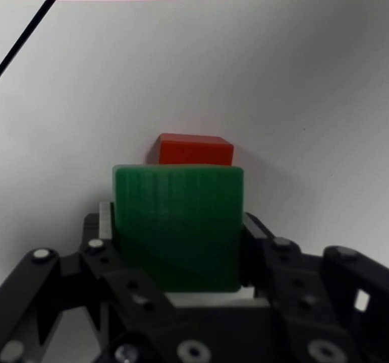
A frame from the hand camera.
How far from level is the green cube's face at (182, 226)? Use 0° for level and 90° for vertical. 11°
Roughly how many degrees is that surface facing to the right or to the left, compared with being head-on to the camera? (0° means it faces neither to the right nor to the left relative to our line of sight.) 10° to the right
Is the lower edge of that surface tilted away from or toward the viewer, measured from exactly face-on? away from the viewer
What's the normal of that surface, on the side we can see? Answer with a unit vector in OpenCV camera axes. (0.21, 0.08, -0.97)
